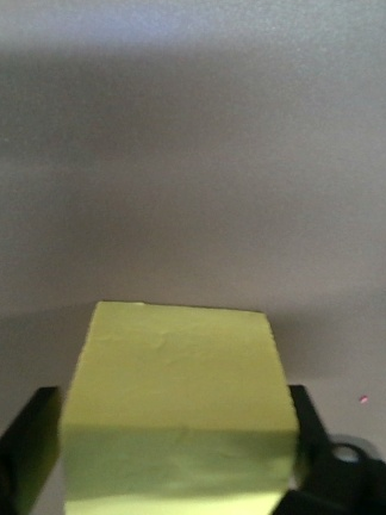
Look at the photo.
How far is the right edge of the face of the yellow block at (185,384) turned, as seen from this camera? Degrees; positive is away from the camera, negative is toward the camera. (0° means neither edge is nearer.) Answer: 7
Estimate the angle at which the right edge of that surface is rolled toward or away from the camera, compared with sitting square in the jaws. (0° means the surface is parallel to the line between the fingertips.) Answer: Away from the camera by 6°.
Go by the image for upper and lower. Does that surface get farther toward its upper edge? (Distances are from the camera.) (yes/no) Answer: Yes.
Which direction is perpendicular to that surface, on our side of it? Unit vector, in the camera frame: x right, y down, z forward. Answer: [0.09, -0.89, -0.45]
